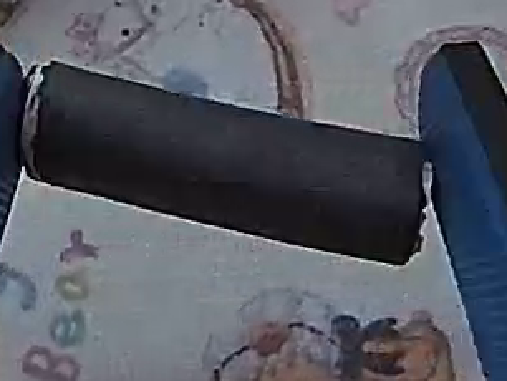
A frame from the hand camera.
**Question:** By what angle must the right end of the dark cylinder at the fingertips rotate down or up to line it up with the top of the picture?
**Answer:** Turn it up by 14 degrees

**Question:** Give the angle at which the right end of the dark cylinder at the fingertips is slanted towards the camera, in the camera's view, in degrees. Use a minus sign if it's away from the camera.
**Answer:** 6

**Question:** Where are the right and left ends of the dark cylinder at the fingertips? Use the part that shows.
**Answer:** (428, 215) and (20, 112)

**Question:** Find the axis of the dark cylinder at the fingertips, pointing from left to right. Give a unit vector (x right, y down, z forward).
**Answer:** x=0.97, y=0.25, z=-0.07

